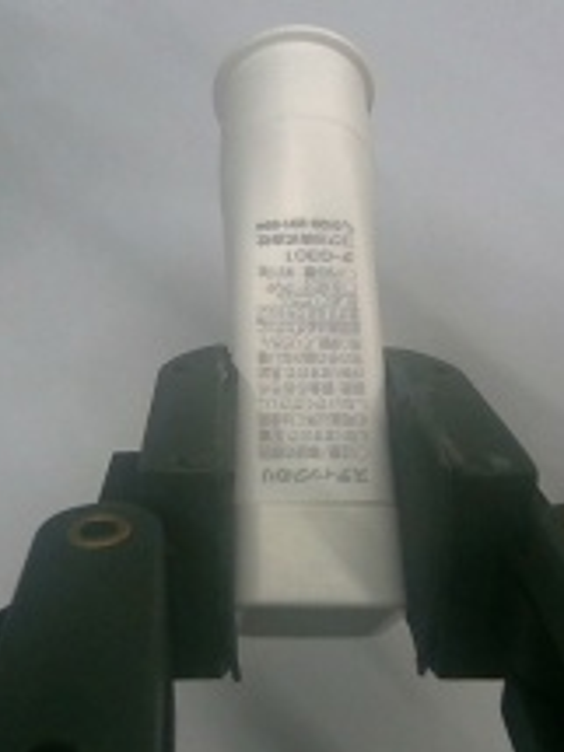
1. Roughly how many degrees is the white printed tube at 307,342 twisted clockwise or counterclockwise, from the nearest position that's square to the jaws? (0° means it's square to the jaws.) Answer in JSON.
{"direction": "counterclockwise", "degrees": 3}
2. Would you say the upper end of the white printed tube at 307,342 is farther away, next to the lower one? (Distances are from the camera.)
yes
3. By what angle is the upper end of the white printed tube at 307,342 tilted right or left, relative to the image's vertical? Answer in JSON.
{"direction": "left", "degrees": 4}
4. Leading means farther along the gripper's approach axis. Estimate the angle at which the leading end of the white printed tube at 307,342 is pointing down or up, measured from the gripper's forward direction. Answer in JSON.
{"direction": "up", "degrees": 53}
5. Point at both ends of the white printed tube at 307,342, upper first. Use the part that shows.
286,28 and 327,635
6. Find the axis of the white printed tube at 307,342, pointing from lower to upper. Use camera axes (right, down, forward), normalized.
(-0.05, -0.92, 0.38)
